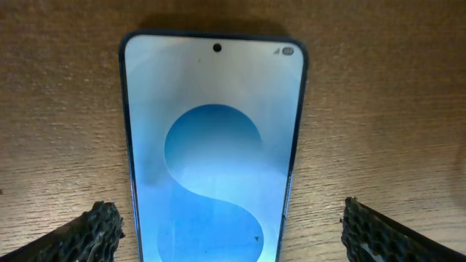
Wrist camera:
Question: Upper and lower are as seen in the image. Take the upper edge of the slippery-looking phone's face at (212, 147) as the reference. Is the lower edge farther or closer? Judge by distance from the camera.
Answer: farther

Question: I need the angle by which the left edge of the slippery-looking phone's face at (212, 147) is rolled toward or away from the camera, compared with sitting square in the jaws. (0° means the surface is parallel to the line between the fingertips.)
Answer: 6° toward the camera

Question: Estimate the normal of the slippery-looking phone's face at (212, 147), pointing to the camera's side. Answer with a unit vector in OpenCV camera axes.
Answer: [0.09, 0.30, -0.95]

